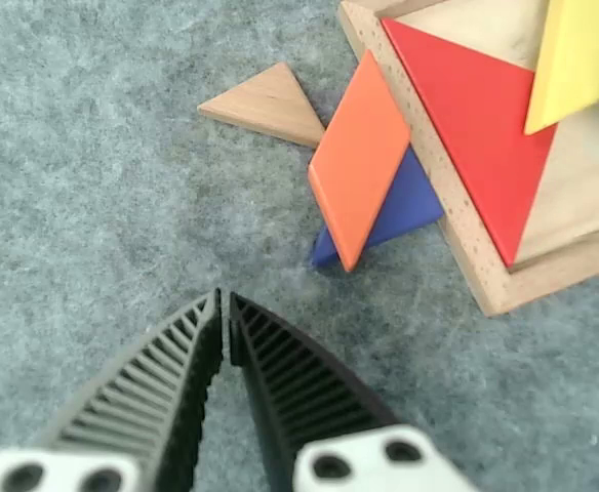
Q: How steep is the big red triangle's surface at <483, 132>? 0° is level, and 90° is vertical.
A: 5 degrees
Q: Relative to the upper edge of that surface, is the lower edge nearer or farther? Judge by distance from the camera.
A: nearer
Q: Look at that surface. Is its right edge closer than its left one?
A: no
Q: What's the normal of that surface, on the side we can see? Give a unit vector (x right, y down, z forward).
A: [0.18, -0.21, -0.96]
